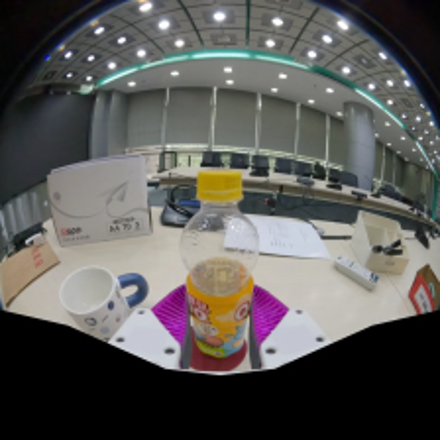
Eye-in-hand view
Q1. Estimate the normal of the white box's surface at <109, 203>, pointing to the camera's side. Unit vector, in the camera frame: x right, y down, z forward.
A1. x=0.44, y=0.38, z=-0.81

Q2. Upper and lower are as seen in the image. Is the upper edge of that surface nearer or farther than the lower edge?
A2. nearer

